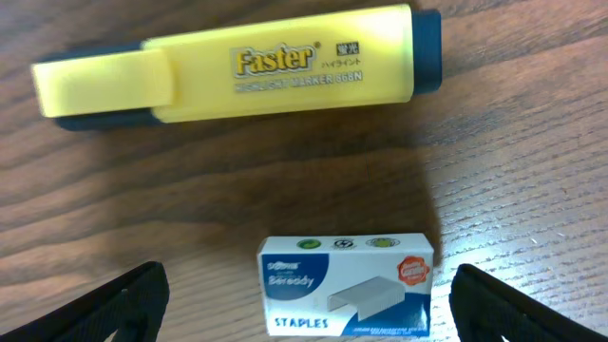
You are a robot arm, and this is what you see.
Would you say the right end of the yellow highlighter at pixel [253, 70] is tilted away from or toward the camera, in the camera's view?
toward
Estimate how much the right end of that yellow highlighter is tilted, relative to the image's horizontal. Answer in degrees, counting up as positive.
8
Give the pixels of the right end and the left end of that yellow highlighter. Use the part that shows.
[442, 46] and [37, 100]
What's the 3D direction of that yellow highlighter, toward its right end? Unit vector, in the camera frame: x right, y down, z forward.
(0.99, -0.10, -0.09)
